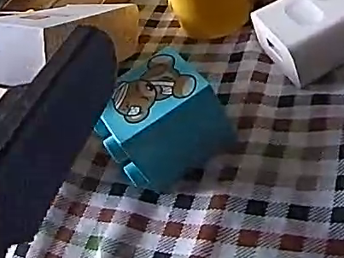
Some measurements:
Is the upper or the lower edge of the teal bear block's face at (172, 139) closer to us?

upper

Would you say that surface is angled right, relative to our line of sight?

yes

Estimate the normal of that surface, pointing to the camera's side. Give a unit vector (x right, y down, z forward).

x=0.41, y=0.51, z=-0.76

